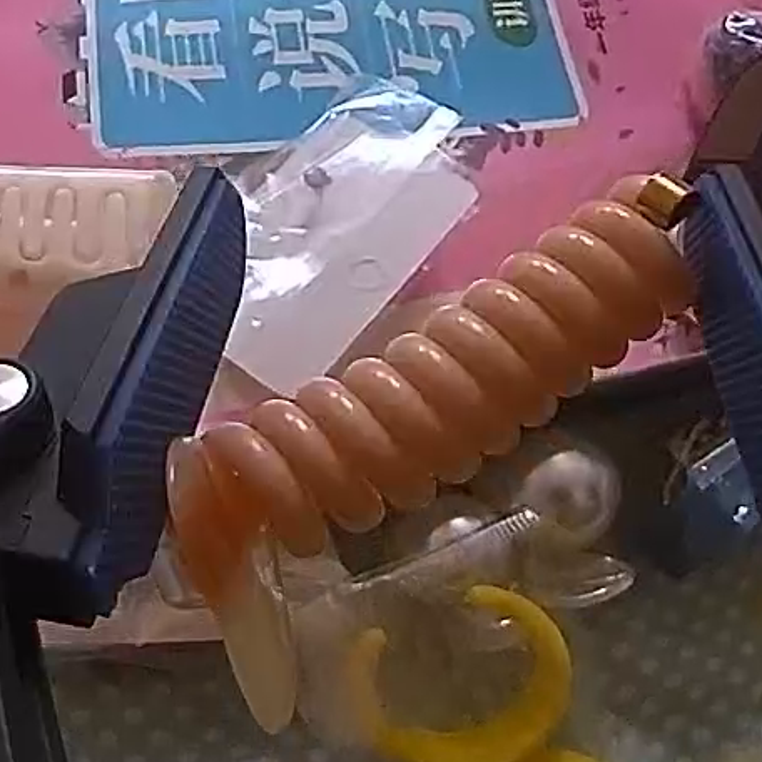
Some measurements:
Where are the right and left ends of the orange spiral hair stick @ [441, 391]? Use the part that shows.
[703, 216] and [169, 546]

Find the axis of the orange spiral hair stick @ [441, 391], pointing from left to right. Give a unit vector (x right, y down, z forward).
(0.84, -0.52, 0.12)

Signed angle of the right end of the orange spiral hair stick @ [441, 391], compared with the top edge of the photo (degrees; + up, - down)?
32

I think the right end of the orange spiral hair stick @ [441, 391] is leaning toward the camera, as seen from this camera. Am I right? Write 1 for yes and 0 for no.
0

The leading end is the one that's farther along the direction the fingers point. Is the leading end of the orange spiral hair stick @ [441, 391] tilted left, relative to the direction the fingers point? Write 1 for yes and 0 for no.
0

